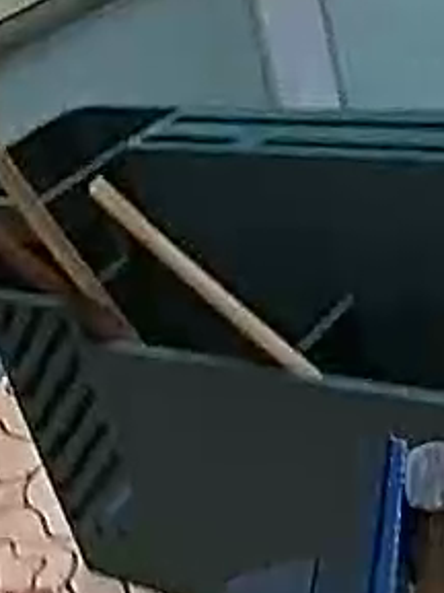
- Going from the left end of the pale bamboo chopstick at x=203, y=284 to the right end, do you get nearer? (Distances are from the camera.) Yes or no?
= No.
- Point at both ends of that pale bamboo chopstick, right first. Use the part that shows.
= x=317, y=385 and x=91, y=182
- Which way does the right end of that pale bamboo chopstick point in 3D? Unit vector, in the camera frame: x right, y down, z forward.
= [0.74, 0.65, 0.17]
